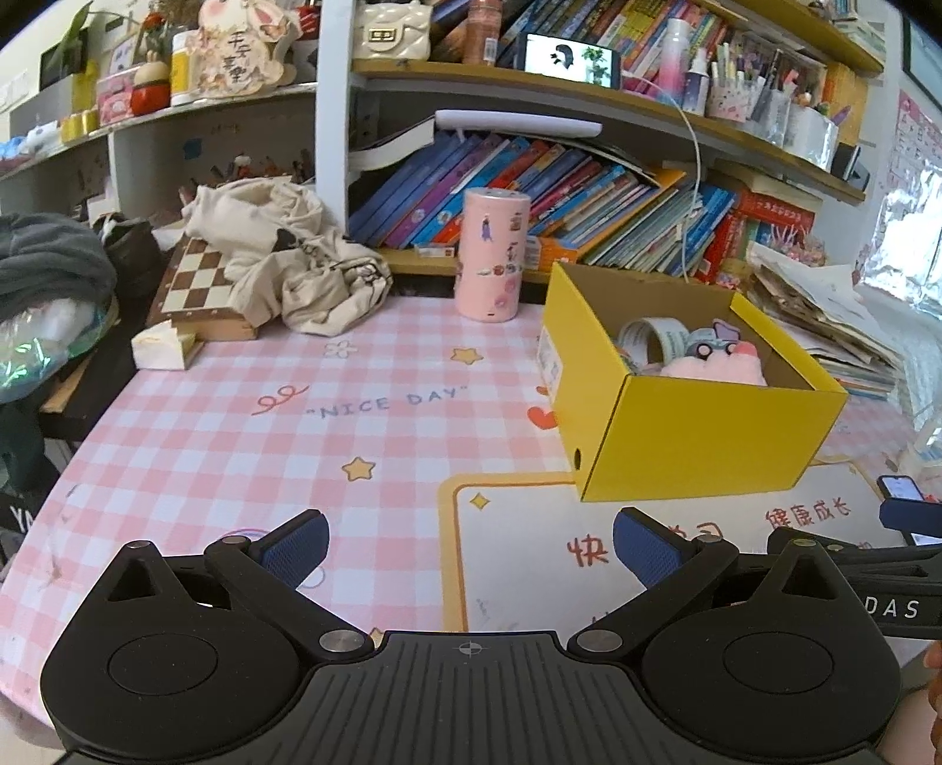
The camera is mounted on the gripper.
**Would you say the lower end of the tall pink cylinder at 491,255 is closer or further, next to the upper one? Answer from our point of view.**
further

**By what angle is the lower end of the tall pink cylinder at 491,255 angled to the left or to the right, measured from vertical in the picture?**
6° to the left

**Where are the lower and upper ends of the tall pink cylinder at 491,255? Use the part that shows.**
484,321 and 498,188

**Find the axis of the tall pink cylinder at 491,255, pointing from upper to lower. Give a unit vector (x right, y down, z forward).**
x=-0.08, y=0.84, z=0.54

